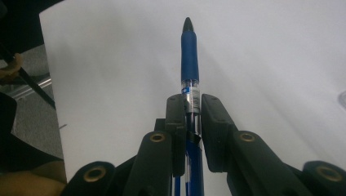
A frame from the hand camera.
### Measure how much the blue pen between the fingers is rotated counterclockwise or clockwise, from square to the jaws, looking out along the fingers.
Counterclockwise by 1 degree

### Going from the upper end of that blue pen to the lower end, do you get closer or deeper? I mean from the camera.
Closer

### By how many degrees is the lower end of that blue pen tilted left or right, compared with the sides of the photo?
Right by 3 degrees

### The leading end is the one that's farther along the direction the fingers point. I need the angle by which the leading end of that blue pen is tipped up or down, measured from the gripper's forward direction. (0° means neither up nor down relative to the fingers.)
Up by 56 degrees

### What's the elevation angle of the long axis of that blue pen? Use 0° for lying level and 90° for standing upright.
8 degrees

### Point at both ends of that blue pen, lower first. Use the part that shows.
(195, 195) and (187, 17)

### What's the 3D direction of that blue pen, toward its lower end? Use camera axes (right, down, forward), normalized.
(0.02, 0.96, -0.28)

